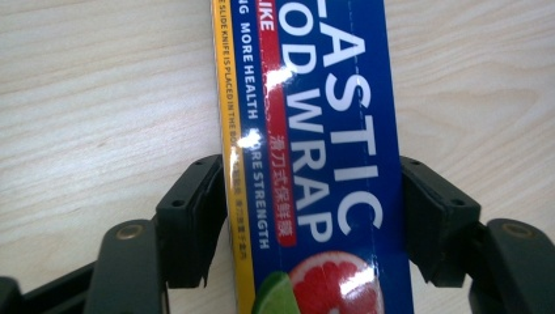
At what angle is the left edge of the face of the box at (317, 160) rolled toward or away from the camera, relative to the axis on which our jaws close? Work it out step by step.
Normal (right, down, forward): x=0.14, y=-0.08, z=-0.99
Line between the fingertips: x=1.00, y=0.00, z=0.00
Result: 8° toward

